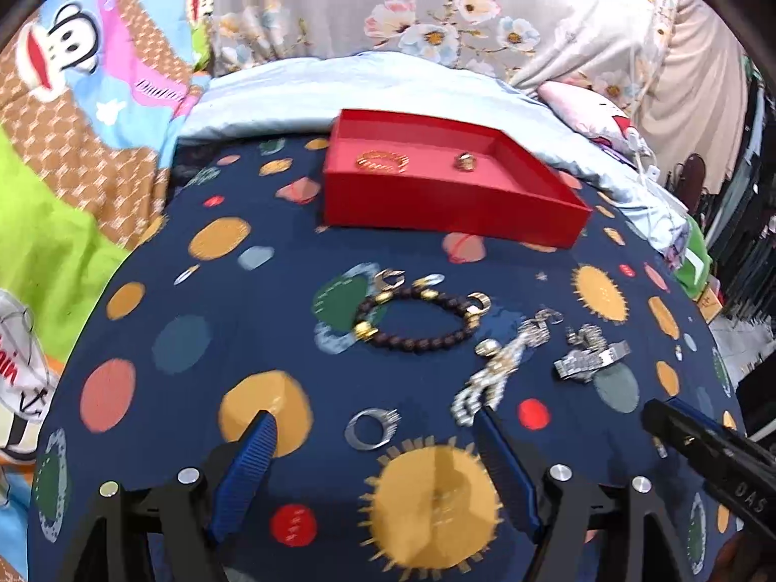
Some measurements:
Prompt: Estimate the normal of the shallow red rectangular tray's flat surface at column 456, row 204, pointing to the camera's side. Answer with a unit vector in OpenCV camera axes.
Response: x=0.07, y=0.74, z=-0.66

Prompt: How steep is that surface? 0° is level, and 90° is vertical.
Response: 88°

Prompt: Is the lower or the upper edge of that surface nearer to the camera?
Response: upper

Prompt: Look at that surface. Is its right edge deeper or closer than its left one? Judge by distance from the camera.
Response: deeper

